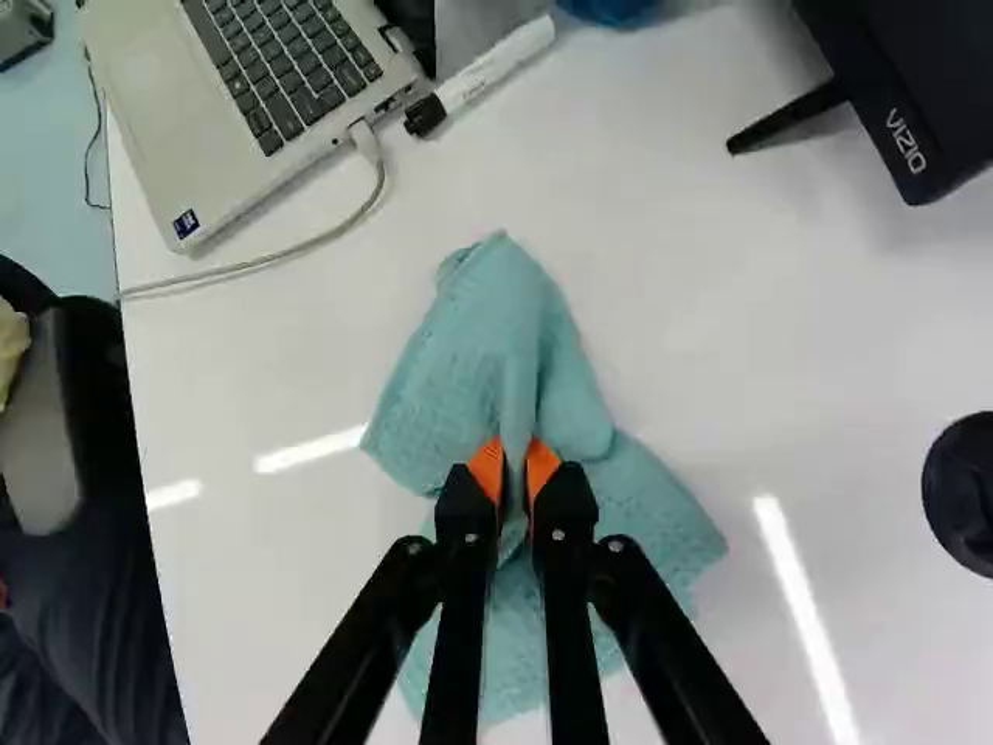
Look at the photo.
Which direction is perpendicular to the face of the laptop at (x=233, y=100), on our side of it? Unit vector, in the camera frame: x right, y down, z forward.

(-0.16, -0.17, -0.97)

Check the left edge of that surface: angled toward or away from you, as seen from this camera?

Away

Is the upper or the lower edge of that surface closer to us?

Lower

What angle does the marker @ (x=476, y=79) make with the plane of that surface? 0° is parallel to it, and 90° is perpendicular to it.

1 degree

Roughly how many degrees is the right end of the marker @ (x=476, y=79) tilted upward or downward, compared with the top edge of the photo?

36 degrees up

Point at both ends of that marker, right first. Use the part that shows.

(x=553, y=23) and (x=407, y=130)

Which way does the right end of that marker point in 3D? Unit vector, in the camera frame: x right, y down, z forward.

(0.81, -0.58, -0.05)

